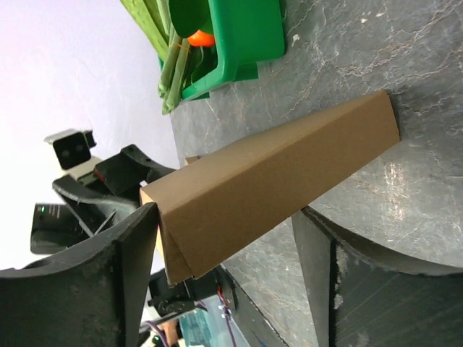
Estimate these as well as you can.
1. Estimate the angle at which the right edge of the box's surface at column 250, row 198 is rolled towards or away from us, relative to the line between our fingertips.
22 degrees away.
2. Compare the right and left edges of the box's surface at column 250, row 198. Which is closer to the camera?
Left.
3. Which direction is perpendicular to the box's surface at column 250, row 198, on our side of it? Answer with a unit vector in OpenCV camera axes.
x=0.39, y=0.00, z=-0.92
